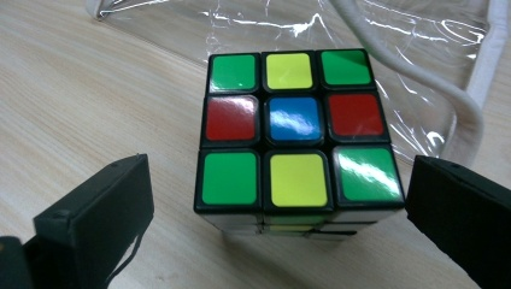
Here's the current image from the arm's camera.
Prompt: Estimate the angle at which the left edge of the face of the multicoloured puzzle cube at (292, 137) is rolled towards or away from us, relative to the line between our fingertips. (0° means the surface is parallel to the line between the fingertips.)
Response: 3 degrees away.

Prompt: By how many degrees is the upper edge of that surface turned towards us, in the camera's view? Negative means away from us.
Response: -26

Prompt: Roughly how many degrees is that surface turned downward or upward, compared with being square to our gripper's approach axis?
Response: 42 degrees up.

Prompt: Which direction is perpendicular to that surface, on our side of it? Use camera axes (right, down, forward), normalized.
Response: x=-0.05, y=-0.41, z=-0.91

